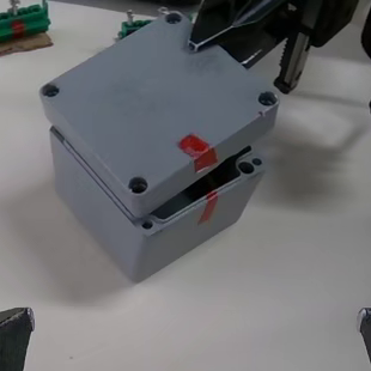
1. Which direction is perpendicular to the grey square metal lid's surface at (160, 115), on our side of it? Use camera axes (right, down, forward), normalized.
x=0.09, y=-0.57, z=-0.82
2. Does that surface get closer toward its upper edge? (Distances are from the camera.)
No
